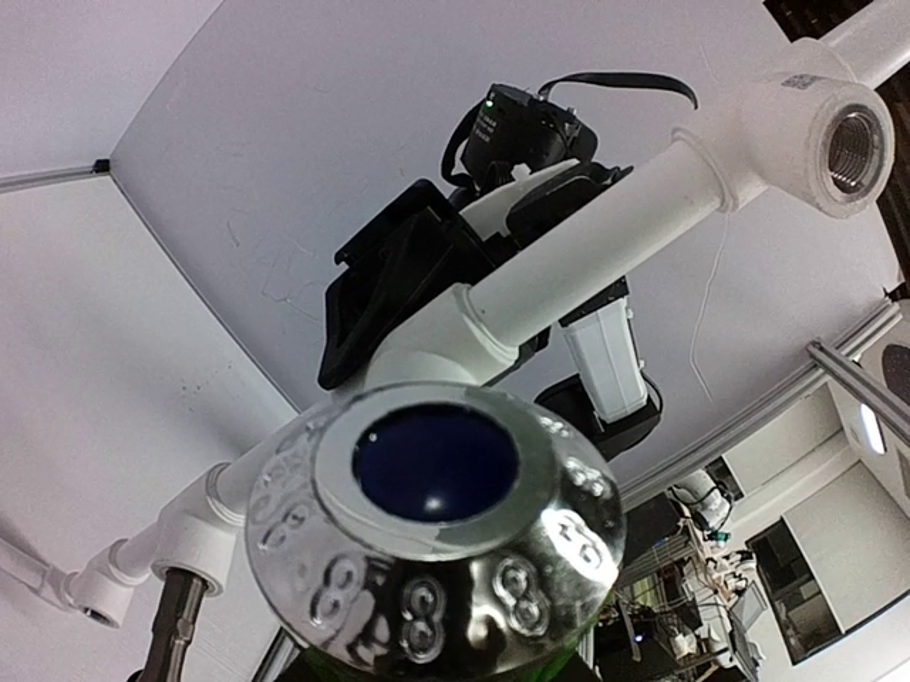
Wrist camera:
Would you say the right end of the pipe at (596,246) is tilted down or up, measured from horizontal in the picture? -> Up.
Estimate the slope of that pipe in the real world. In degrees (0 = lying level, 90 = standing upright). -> 87°.
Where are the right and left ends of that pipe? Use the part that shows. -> (710,169) and (482,323)
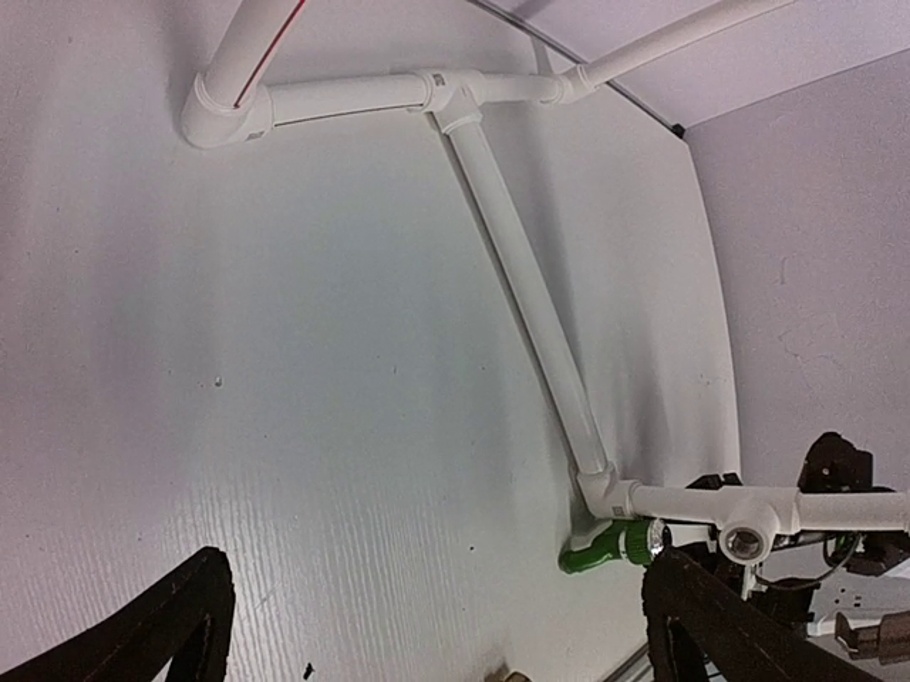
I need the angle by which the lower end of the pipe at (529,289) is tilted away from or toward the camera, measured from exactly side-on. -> 8° away.
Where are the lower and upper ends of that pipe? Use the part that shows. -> (600,488) and (446,93)
